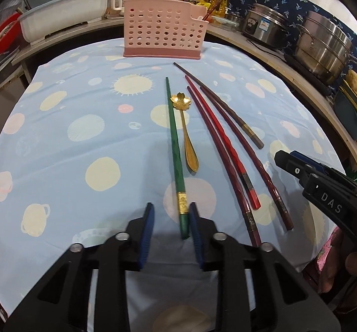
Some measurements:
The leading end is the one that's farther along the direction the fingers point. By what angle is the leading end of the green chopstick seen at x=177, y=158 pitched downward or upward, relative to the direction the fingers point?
Up by 44 deg.
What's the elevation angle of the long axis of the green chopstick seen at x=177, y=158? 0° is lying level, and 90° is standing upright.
1 deg.
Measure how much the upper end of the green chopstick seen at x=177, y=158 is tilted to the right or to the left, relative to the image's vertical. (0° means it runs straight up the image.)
Left by 7 deg.
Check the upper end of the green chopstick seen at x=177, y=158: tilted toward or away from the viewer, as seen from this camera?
Away.
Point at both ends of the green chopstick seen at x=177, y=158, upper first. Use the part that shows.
x=166, y=77 and x=186, y=239
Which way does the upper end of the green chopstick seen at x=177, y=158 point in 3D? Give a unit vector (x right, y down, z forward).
(-0.10, -0.86, 0.50)
